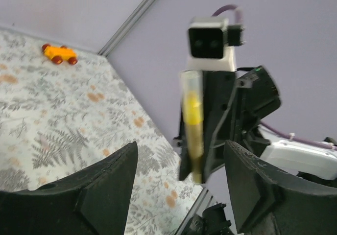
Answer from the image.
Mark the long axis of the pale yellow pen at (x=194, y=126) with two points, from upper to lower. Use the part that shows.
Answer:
(x=190, y=70) and (x=197, y=183)
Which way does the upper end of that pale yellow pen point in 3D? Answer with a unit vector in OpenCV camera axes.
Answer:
x=-0.11, y=-0.81, z=-0.57
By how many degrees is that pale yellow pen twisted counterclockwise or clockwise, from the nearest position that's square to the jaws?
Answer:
4° CCW
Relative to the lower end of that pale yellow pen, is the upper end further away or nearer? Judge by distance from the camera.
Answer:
nearer
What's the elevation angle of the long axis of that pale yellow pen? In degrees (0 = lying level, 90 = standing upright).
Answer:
39°
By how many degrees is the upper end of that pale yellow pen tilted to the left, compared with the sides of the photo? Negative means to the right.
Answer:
3
